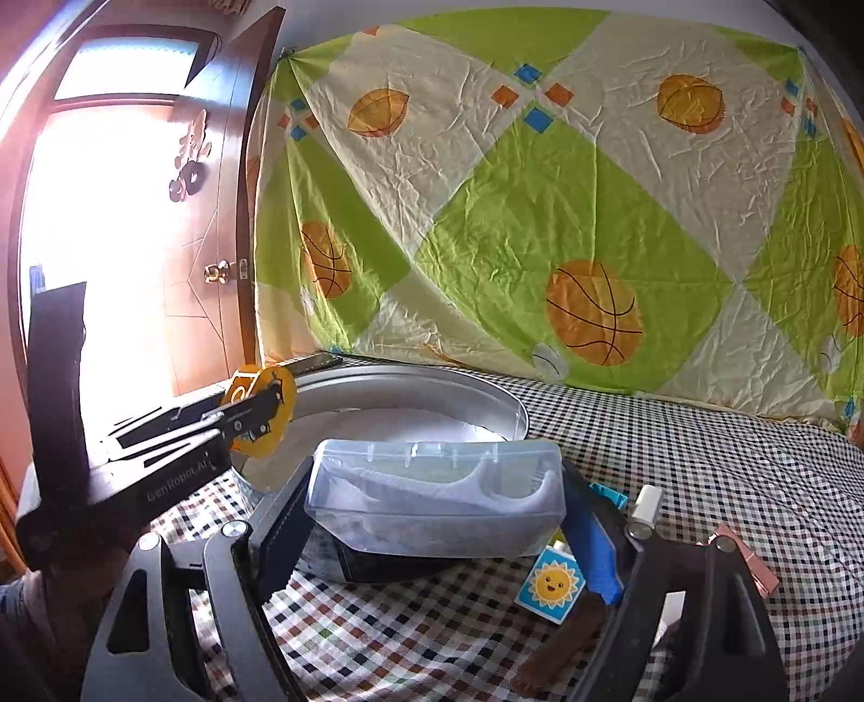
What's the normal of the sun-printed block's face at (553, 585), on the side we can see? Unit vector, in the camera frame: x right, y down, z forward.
(-0.49, -0.57, -0.66)
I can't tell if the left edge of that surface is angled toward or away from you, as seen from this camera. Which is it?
away
